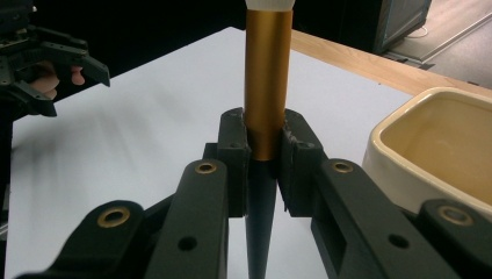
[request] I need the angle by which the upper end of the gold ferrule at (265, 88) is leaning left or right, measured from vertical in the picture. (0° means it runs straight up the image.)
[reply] 3° right
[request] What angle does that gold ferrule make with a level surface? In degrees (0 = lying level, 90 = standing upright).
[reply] 67°
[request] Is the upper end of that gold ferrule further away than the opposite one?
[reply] No
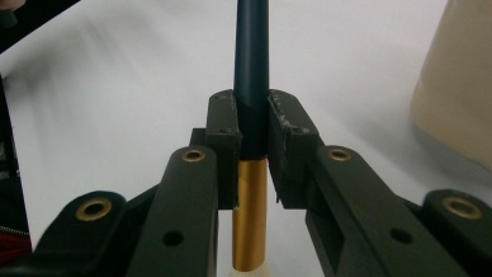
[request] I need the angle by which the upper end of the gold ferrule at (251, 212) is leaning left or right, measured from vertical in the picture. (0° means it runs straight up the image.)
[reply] 4° right
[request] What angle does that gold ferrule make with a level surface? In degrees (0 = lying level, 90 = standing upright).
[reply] 35°
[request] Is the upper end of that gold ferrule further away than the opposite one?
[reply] No
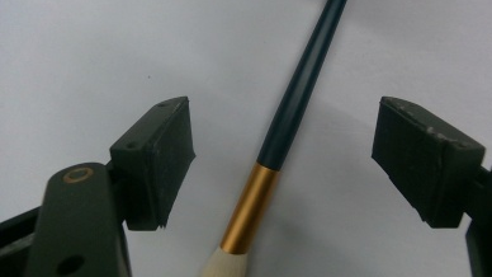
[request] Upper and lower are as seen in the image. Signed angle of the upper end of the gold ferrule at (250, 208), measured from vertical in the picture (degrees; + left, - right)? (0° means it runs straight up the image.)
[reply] -23
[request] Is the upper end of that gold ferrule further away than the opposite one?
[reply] No
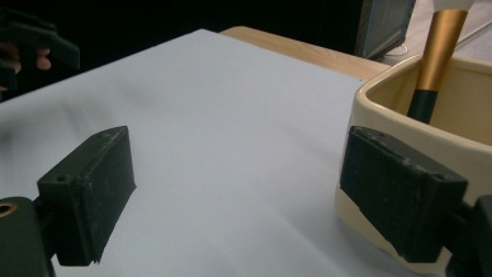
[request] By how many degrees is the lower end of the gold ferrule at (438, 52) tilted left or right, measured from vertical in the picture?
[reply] 20° left
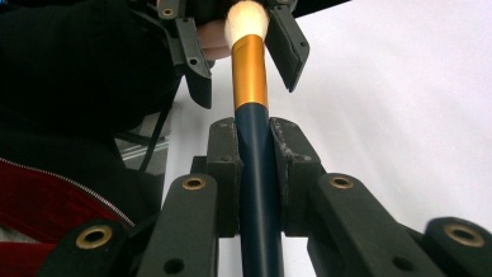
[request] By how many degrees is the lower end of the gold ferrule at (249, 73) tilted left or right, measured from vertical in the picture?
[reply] 4° right
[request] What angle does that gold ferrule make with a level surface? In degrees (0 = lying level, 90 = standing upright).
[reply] 28°
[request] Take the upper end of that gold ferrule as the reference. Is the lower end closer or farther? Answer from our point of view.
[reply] Closer
